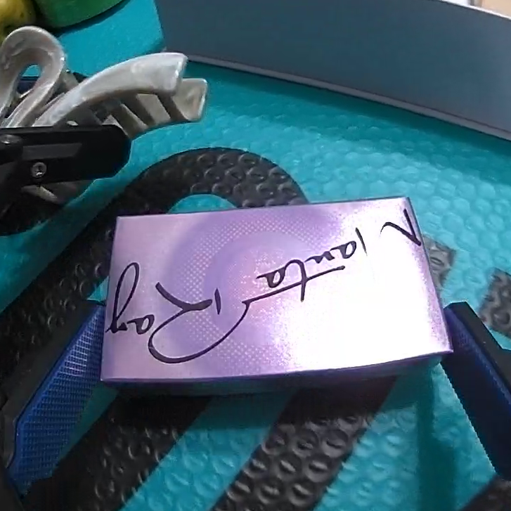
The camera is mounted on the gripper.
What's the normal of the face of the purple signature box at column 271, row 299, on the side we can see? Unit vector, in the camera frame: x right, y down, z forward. [-0.06, -0.48, -0.88]
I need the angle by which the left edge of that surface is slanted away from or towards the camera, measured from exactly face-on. 2 deg away from the camera
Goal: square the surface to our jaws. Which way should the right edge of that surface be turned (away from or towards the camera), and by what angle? turn it 2 deg away from the camera
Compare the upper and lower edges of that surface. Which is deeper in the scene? the upper edge
